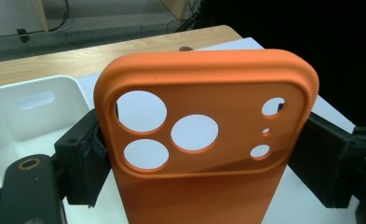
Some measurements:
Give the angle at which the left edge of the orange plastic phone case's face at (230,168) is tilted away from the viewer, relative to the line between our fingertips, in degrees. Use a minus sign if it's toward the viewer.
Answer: -2
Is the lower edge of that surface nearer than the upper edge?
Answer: No.
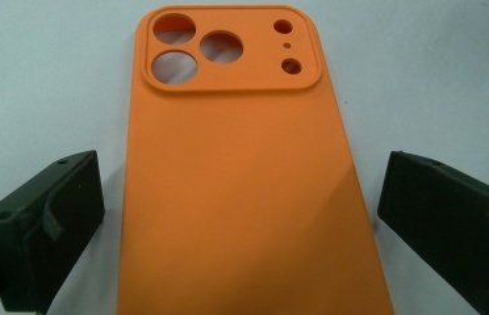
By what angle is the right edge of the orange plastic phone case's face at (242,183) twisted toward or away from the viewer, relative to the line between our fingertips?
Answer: Away by 1 deg.
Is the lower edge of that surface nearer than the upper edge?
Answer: Yes.
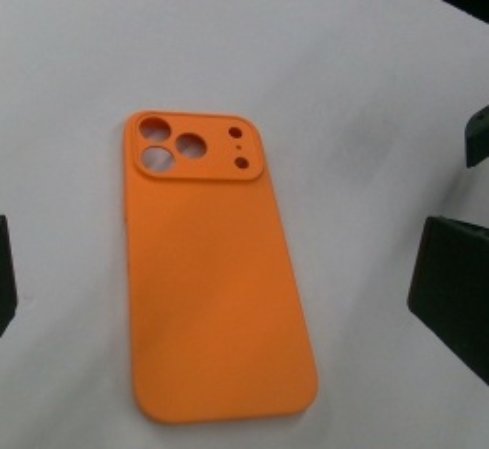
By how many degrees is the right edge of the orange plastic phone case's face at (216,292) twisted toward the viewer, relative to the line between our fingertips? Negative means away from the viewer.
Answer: -9
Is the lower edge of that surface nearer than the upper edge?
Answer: Yes.
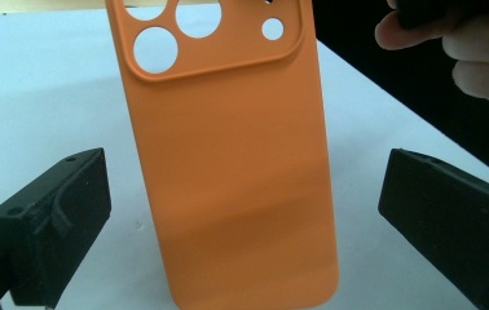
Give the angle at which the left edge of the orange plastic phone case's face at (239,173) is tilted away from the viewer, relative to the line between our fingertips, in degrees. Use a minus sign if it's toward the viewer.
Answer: 1
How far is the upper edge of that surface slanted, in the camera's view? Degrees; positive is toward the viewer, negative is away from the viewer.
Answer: 14
